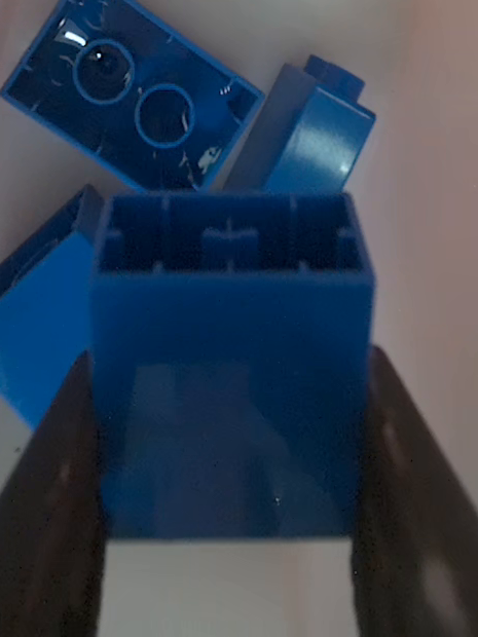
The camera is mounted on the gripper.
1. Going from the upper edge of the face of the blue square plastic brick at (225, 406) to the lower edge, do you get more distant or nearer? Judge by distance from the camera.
more distant
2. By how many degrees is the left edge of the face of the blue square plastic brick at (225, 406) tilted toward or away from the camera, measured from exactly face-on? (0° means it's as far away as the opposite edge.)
0°
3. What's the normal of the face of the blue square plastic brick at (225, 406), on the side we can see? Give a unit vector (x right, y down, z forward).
[0.02, 0.58, -0.81]
